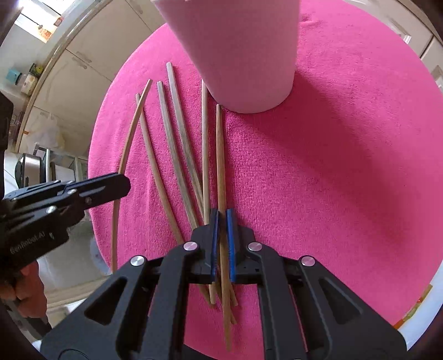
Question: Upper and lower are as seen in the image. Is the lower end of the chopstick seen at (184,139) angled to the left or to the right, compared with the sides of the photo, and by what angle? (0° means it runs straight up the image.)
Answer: 13 deg right

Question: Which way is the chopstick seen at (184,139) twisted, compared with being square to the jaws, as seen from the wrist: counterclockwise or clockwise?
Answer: CCW

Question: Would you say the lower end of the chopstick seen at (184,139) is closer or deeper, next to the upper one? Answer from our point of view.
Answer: closer

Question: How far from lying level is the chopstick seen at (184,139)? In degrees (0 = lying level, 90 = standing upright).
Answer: 2 deg

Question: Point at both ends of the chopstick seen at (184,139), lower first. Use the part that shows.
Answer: (205,216) and (168,62)

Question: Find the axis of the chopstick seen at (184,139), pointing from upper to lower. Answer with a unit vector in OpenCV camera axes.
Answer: (0.29, 0.95, -0.15)

